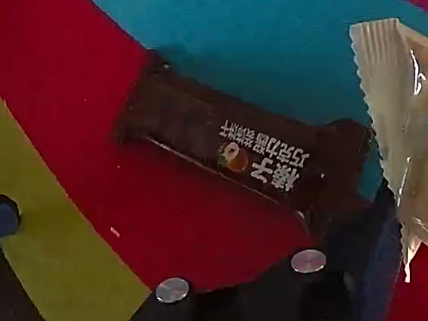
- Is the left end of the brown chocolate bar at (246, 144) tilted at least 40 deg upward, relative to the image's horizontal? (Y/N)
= N
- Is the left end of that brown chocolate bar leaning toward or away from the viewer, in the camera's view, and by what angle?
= 33 deg away
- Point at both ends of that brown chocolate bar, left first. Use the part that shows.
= (131, 87) and (366, 193)
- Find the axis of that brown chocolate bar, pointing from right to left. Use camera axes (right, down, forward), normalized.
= x=-0.76, y=-0.35, z=0.55
